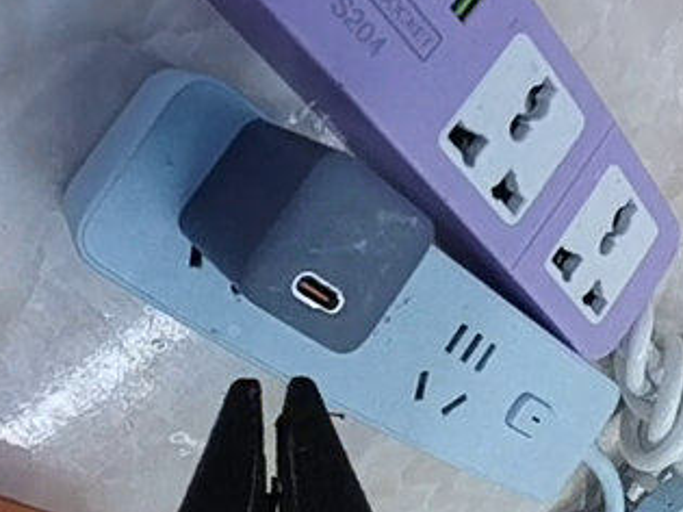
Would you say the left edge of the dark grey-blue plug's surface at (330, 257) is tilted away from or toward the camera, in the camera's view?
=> Toward the camera
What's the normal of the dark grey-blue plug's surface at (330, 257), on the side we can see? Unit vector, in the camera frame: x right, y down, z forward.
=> x=0.40, y=0.30, z=-0.87
